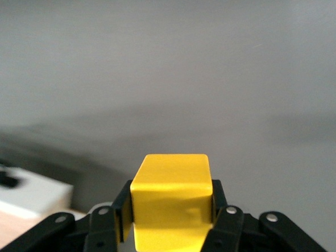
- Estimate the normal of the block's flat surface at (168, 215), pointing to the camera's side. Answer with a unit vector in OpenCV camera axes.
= [-0.10, 0.21, -0.97]
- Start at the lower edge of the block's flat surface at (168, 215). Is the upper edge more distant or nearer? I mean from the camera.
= nearer
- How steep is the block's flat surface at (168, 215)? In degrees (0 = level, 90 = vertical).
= 10°
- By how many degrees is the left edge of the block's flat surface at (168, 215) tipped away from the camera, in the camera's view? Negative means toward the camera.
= 6
